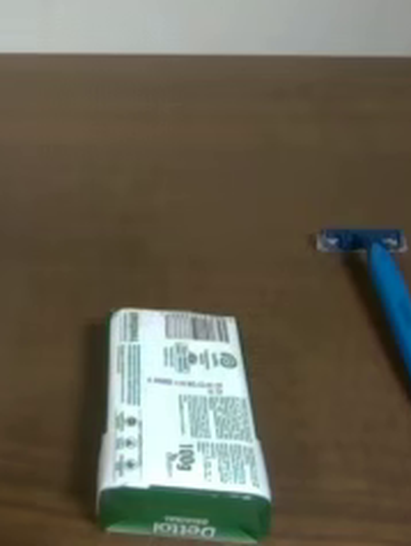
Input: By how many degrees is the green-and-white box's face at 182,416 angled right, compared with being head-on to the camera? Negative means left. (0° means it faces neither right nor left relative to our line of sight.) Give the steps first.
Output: Normal (right, down, forward): [0.09, -0.77, -0.63]
Result: 7
